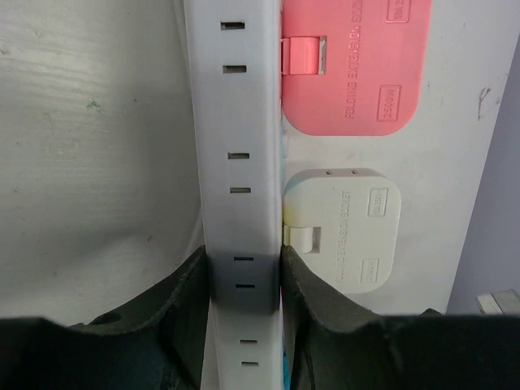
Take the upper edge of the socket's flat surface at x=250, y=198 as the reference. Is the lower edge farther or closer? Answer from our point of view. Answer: Farther
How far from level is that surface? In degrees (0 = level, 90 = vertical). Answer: 39°
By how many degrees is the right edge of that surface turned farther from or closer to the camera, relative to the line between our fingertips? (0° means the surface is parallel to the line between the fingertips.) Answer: 0°
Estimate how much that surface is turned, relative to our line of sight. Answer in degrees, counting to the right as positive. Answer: -2
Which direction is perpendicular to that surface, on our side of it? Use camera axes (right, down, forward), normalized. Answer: [0.00, 0.27, -0.96]
